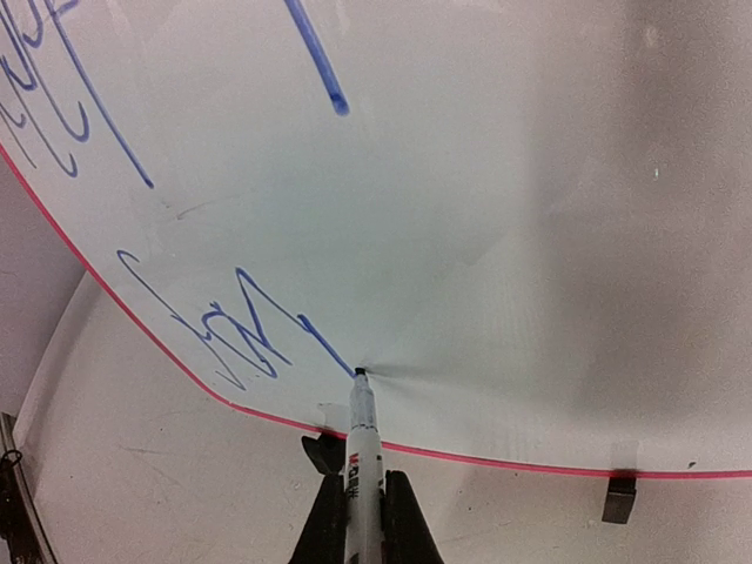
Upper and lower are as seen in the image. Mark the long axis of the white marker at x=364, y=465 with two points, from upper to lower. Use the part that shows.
x=362, y=368 and x=367, y=563

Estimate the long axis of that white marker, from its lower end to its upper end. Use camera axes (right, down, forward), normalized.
[-0.04, -0.25, 0.97]

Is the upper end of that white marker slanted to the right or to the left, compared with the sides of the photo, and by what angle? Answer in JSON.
{"direction": "left", "degrees": 1}

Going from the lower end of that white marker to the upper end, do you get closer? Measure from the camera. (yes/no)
No

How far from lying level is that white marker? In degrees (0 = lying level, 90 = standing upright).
39°

